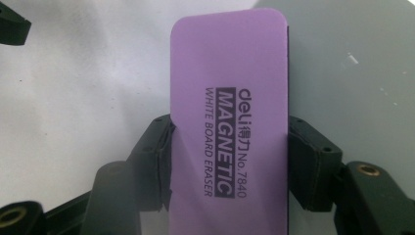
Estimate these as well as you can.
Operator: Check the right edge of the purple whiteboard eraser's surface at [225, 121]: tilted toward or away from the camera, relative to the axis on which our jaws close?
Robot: toward
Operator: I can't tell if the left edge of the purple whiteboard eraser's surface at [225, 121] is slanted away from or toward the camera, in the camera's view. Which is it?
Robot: away
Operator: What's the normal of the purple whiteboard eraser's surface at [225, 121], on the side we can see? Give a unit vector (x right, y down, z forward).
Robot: x=-0.24, y=-0.02, z=-0.97
